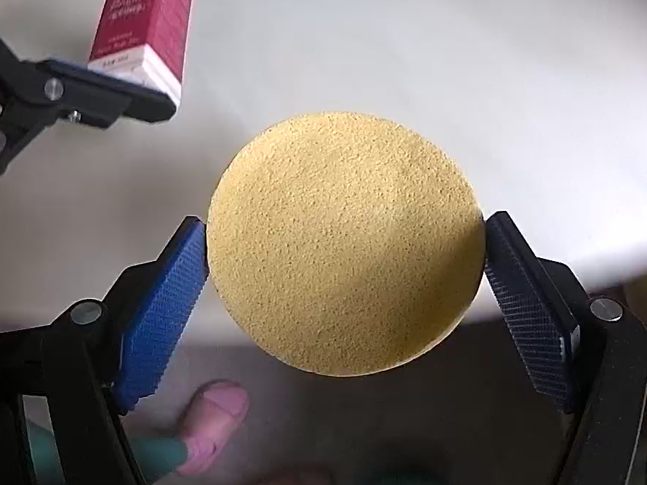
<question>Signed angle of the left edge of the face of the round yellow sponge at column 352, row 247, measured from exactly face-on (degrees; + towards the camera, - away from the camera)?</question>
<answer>-1</answer>
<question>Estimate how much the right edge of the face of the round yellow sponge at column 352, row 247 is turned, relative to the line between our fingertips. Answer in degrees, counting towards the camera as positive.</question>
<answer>2</answer>
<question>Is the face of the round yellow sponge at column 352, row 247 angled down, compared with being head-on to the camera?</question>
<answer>no</answer>
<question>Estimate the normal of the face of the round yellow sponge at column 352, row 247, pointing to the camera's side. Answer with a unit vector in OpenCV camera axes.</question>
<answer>(-0.07, -0.23, -0.97)</answer>
